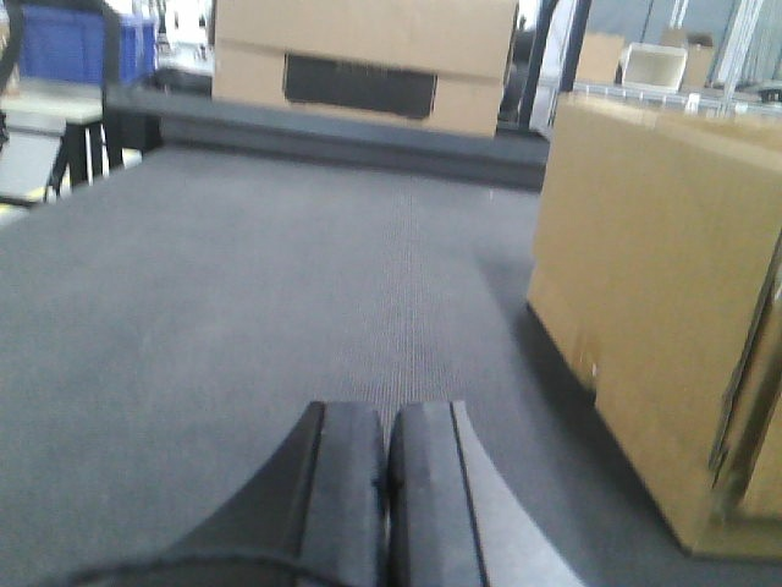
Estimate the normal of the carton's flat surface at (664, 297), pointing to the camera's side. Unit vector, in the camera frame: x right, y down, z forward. x=-1.00, y=-0.02, z=-0.06
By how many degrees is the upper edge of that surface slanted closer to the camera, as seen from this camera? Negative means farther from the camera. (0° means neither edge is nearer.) -1
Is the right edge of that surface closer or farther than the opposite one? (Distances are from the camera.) closer
